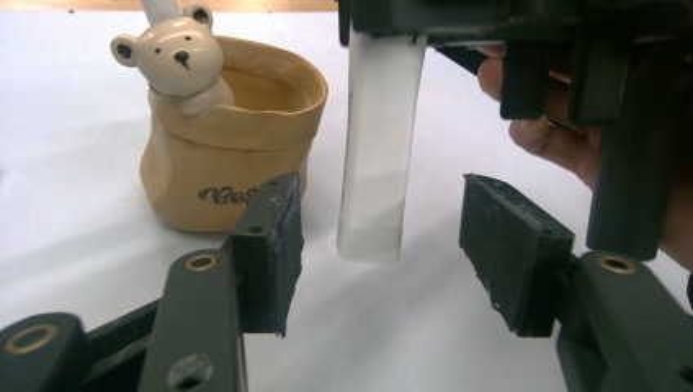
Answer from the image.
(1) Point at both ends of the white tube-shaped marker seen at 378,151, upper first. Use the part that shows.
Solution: 390,32 and 367,261
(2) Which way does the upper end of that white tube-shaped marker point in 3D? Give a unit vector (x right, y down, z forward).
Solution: (0.09, -0.98, -0.16)
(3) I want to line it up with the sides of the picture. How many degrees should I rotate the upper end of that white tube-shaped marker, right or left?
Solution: turn it left by 6 degrees
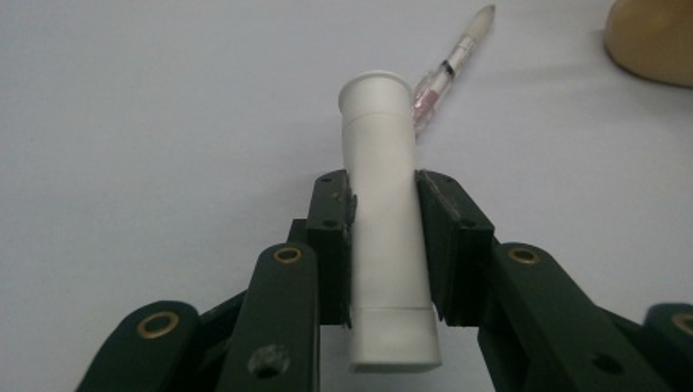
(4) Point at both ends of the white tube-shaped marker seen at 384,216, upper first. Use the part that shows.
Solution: 373,72 and 395,367
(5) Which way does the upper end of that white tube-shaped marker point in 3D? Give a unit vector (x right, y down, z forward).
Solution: (-0.03, -0.93, 0.36)
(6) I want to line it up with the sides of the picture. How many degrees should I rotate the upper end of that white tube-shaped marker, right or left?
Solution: turn it right by 4 degrees
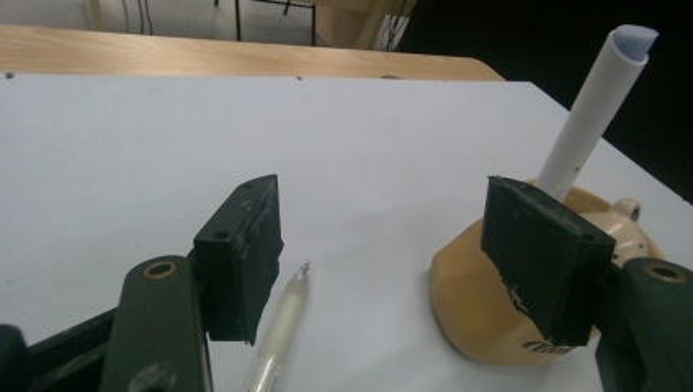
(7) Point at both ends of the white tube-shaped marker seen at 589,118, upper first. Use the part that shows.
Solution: 643,27 and 545,194
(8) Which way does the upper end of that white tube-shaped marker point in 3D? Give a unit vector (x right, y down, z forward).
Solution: (0.04, -0.72, -0.69)
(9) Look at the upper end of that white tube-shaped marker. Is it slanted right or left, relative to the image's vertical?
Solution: right
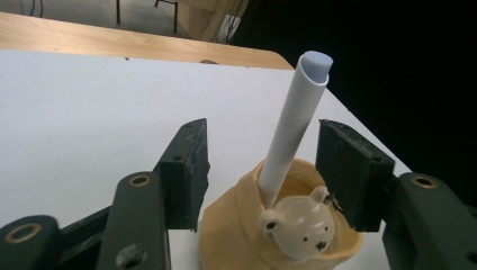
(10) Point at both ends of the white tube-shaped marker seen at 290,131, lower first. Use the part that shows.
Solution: 260,205 and 320,53
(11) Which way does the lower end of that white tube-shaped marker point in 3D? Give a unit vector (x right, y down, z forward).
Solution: (-0.16, 0.74, 0.65)
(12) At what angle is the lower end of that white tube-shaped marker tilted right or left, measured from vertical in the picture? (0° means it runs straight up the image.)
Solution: left by 22 degrees
